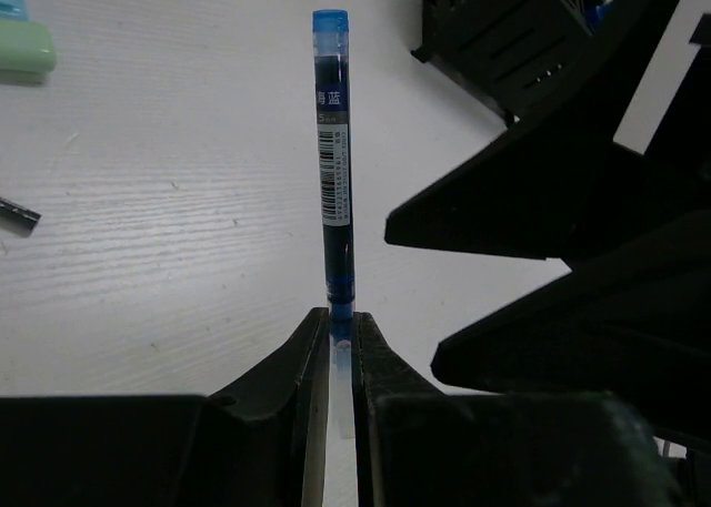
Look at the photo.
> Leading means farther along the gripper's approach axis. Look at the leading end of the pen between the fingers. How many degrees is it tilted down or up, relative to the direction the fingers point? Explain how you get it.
Ends: upper (329, 10); lower (341, 321)
Axis, lower to upper (right, down, forward): x=-0.02, y=-0.92, z=-0.38
Fingers: x=0.00, y=-0.75, z=0.66
Result: up by 64 deg
